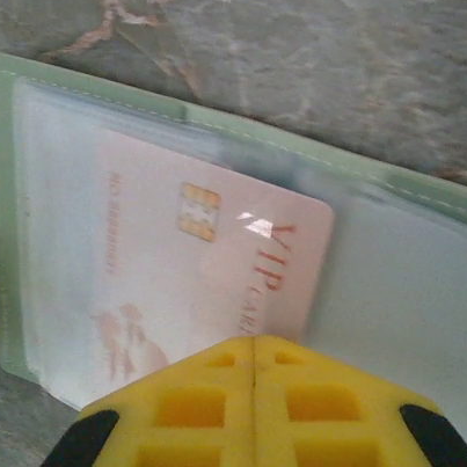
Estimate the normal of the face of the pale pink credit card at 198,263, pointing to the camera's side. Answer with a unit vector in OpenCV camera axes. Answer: x=-0.44, y=0.35, z=-0.82
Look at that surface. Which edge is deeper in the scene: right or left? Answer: the left edge
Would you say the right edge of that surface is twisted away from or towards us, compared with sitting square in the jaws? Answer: towards us
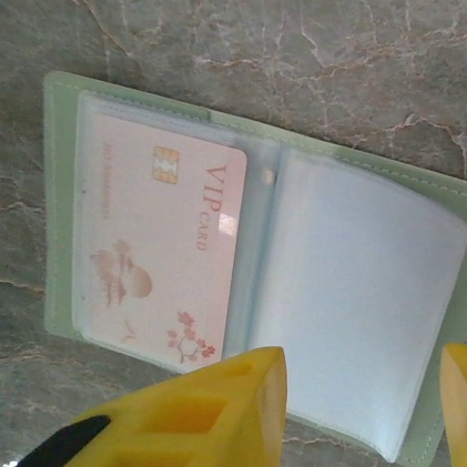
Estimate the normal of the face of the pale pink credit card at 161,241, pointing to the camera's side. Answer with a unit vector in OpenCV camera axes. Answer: x=-0.42, y=0.34, z=-0.84
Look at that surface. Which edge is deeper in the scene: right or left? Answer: the left edge
